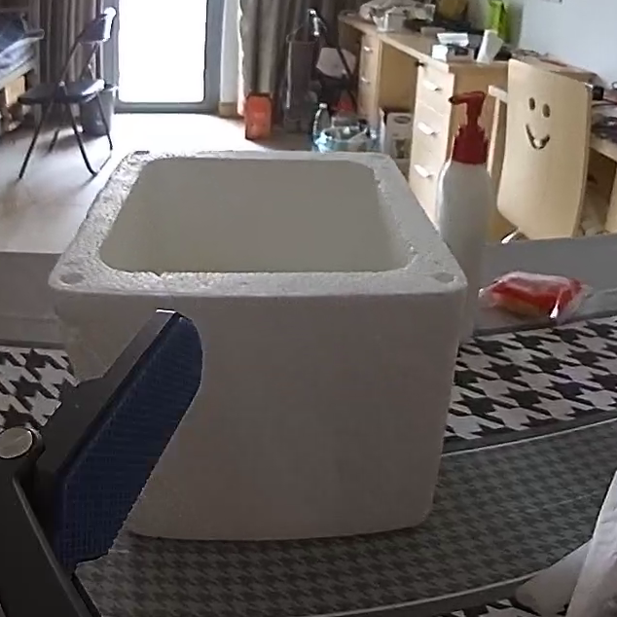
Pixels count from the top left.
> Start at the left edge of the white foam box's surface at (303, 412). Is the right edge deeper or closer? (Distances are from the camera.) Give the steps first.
Normal (right, down, forward): [0.14, 0.54, -0.83]
Result: Deeper.
